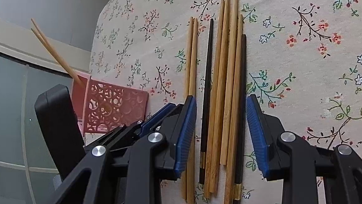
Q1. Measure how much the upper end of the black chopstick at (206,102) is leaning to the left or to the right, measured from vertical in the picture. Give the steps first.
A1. Ends: upper (212,18); lower (201,184)
Result: Right by 4 deg.

